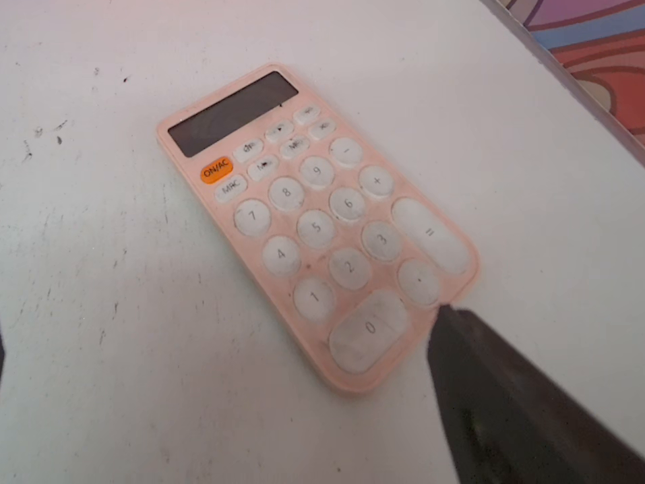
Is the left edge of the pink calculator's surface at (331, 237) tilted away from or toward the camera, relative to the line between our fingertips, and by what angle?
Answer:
1 degree toward the camera
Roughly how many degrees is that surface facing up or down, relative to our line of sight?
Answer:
29 degrees up
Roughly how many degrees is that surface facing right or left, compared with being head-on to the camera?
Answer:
14 degrees right
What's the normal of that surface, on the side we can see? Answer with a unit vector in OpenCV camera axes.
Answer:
x=0.19, y=-0.46, z=-0.86
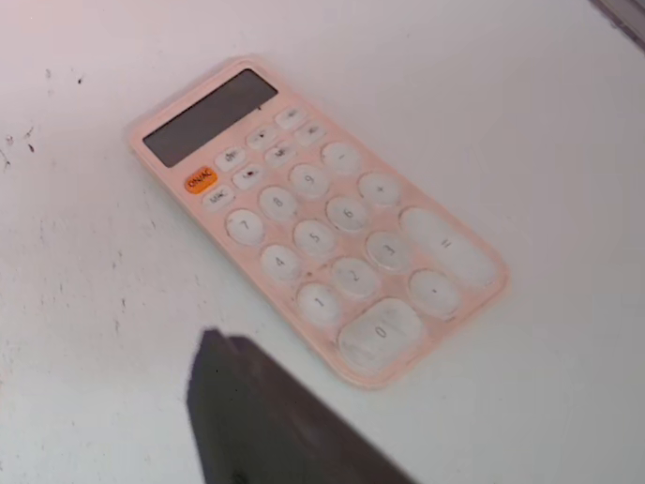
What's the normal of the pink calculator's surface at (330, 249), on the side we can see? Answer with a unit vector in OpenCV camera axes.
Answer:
x=0.19, y=-0.44, z=-0.88
